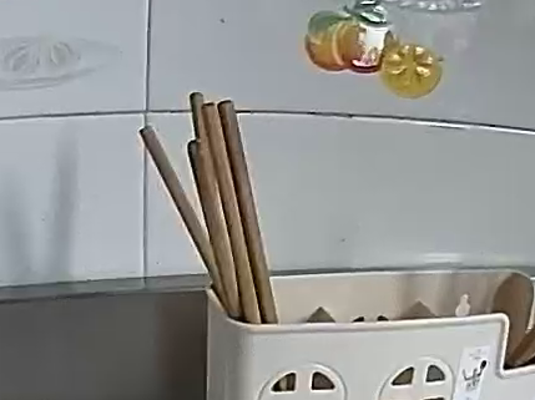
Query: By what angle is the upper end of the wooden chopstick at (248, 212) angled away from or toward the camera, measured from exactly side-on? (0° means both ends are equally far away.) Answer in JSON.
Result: {"direction": "toward", "degrees": 22}
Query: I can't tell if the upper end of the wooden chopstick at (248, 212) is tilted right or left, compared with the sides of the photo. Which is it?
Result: Left.
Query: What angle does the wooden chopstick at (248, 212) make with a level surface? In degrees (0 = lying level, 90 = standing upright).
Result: 75 degrees.
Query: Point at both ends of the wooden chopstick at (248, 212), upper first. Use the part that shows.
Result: (226, 100) and (270, 324)
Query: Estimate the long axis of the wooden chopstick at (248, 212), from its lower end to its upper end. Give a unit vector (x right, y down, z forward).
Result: x=-0.17, y=-0.92, z=-0.35
